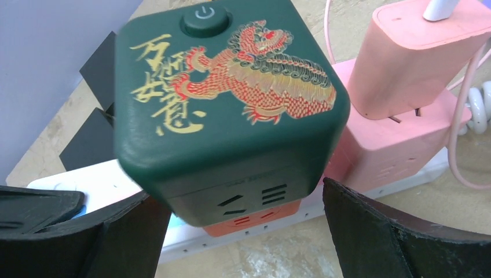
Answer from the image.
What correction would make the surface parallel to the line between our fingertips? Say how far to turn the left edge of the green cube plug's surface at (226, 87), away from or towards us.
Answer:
turn it towards us by 2°
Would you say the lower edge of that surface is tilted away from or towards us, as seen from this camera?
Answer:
towards
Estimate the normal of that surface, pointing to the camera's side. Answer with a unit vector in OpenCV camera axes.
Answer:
[-0.05, -0.42, -0.91]
